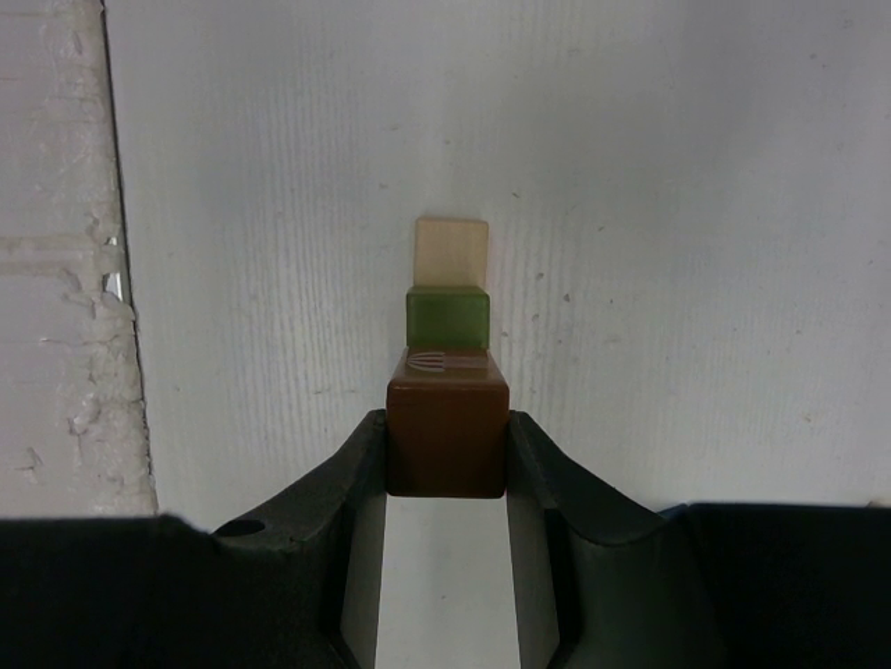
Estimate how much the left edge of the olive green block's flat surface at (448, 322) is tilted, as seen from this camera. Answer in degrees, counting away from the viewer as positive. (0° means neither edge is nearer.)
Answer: -5
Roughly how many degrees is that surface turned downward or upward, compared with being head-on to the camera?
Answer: Down by 3°
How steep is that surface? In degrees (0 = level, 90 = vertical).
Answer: 5°
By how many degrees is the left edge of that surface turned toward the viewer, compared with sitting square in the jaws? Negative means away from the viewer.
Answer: 6
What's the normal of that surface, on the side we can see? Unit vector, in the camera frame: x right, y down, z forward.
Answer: [0.08, 0.07, -0.99]
